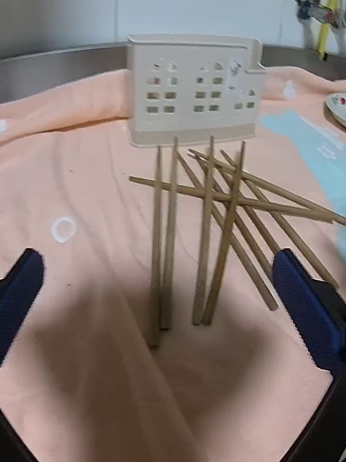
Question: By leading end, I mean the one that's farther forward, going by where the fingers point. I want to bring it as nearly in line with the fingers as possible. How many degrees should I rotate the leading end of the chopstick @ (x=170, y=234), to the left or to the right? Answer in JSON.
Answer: {"turn": "left", "degrees": 5}

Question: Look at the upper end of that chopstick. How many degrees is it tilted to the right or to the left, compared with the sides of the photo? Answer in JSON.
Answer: {"direction": "right", "degrees": 3}

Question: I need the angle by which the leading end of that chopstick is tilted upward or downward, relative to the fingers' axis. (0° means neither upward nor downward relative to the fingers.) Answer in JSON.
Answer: {"direction": "up", "degrees": 21}

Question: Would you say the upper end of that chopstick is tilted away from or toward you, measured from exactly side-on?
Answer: away

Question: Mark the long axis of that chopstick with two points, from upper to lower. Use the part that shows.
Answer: (x=175, y=138) and (x=164, y=329)

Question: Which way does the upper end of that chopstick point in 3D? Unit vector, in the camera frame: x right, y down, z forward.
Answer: x=0.04, y=-0.74, z=0.67

